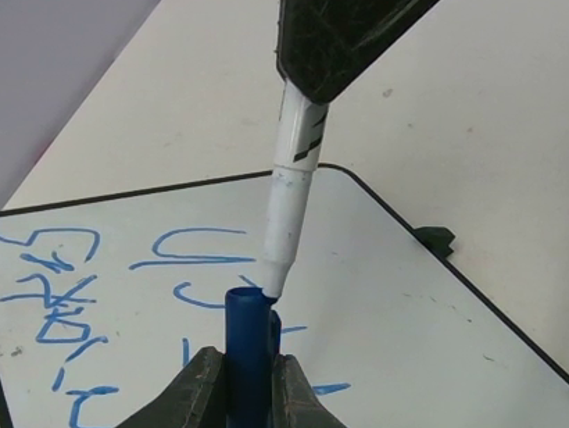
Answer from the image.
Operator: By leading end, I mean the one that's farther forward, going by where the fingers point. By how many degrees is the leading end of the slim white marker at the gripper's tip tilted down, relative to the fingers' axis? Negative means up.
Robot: -65
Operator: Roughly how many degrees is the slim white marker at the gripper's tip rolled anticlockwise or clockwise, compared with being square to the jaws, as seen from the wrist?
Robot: Clockwise by 9 degrees.
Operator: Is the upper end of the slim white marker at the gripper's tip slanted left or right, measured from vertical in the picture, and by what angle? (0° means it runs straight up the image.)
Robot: Right by 10 degrees.
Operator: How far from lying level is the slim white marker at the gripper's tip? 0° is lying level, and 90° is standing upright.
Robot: 49 degrees.
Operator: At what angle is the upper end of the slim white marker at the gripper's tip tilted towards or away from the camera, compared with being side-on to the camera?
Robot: Towards by 16 degrees.
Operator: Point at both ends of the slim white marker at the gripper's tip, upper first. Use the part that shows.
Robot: (308, 84) and (272, 298)
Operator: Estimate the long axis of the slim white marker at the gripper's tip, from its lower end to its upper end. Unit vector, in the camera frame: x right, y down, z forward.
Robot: (0.16, -0.94, -0.30)
